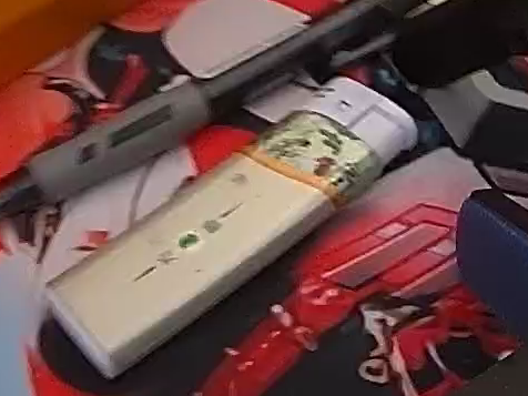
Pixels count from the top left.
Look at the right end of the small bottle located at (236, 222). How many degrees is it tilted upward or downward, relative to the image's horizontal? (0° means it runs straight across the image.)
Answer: upward by 37°
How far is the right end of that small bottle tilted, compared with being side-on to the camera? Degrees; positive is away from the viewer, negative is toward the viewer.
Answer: 20
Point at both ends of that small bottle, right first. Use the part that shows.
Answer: (395, 96) and (73, 341)
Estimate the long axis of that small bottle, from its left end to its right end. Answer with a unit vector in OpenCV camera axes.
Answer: [0.73, -0.57, 0.37]
